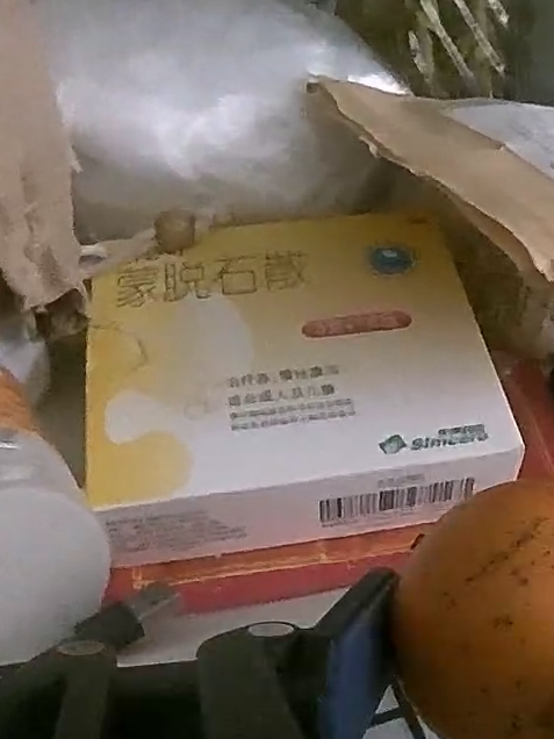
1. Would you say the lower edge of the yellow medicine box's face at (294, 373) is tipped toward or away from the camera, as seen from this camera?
toward
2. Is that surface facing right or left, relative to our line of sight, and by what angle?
0 degrees
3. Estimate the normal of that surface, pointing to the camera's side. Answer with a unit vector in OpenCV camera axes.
(-0.02, -0.66, -0.75)
